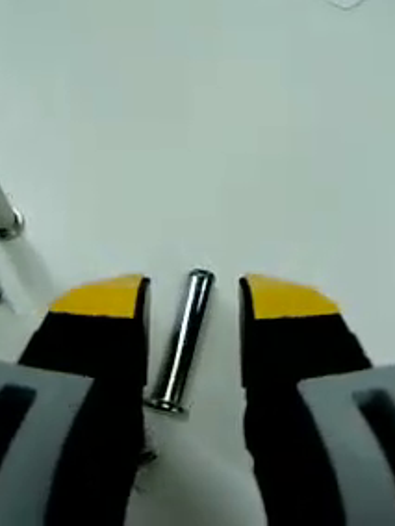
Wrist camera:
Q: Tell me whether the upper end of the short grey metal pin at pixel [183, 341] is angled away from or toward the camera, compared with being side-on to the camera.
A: Away from the camera.
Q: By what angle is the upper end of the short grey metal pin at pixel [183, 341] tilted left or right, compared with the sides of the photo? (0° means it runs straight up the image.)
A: Right by 15°.
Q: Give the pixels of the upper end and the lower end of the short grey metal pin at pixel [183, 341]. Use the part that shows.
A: [202, 268] and [163, 412]
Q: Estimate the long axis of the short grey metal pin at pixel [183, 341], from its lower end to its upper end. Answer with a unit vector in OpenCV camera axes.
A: (0.21, -0.83, 0.51)
